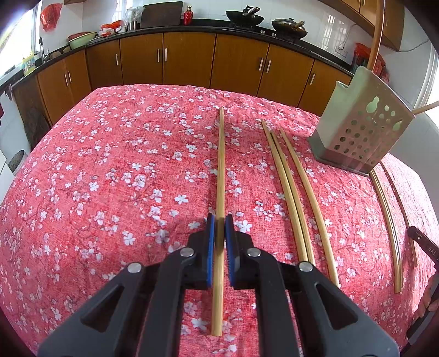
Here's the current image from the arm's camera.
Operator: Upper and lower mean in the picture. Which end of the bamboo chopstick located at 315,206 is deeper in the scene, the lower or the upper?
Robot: upper
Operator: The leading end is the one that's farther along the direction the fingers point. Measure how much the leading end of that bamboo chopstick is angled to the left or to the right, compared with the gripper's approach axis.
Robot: 3 degrees left
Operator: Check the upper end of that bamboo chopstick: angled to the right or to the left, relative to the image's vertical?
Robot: left
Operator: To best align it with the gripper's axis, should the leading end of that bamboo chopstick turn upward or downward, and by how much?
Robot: turn it 36 degrees down
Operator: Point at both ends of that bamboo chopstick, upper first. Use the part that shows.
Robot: 280,128 and 335,288
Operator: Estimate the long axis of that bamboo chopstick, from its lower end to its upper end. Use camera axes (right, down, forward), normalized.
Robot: x=-0.04, y=-0.78, z=0.63
